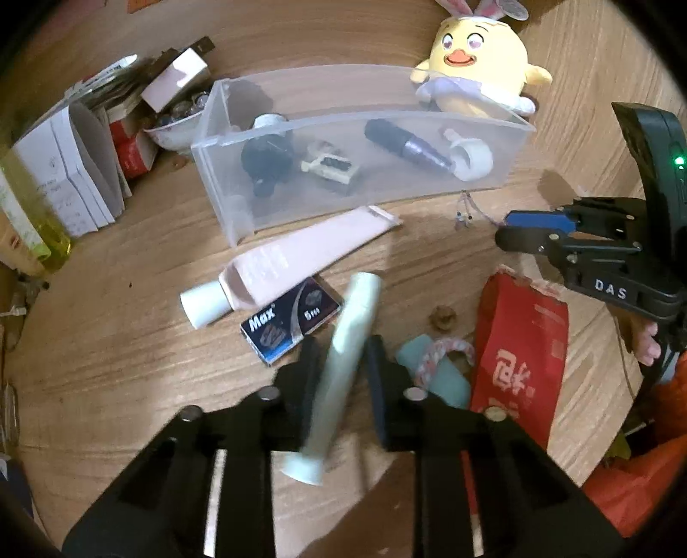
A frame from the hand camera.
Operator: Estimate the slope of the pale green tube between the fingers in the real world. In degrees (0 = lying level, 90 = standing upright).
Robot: 5 degrees
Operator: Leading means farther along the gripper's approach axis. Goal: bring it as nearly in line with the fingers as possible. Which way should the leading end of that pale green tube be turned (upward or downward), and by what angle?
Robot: turn it down by 46 degrees
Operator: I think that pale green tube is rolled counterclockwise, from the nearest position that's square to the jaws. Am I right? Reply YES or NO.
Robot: NO
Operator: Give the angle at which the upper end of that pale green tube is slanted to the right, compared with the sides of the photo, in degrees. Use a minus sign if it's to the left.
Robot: 17
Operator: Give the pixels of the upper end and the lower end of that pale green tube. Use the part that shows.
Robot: column 368, row 272 and column 305, row 483
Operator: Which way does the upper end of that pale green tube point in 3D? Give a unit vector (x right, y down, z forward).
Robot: (0.27, -0.85, 0.46)
